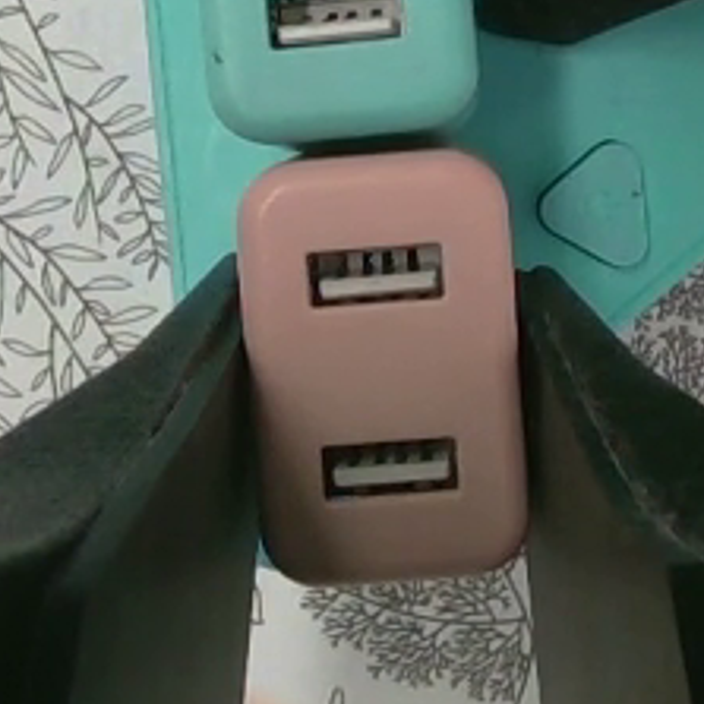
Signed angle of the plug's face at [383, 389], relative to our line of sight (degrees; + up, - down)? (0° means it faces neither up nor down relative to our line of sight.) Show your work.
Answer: Normal (right, down, forward): (0.02, 0.19, -0.98)
Result: -13
